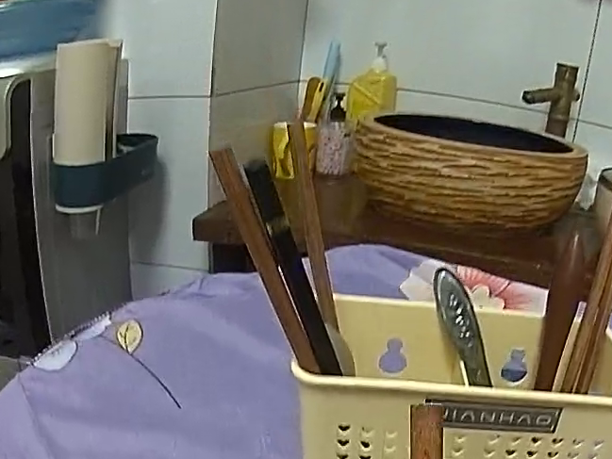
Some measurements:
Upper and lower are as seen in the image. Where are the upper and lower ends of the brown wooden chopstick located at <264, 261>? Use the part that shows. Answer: <219, 146> and <313, 375>
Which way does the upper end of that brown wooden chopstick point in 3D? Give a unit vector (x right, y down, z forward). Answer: x=-0.33, y=-0.89, z=-0.32
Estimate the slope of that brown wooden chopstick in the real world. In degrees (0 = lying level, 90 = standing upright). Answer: 69°
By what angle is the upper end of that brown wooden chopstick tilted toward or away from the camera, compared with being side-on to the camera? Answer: 21° toward the camera
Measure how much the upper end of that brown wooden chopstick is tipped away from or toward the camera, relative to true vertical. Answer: 1° away from the camera
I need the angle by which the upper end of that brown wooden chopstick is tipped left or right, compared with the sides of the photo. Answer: 22° left
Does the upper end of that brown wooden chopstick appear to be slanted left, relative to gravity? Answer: yes
